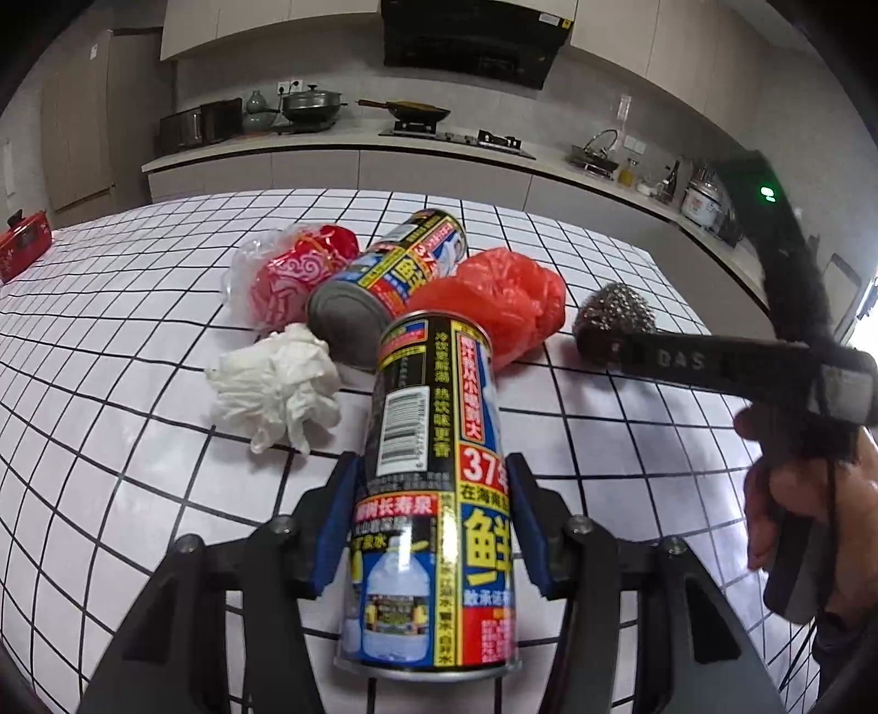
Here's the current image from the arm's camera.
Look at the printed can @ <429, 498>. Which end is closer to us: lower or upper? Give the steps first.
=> Ends: upper <434, 311>; lower <424, 681>
Axis, lower to upper (right, down, forward): (0.01, -0.73, 0.68)
Result: The lower end
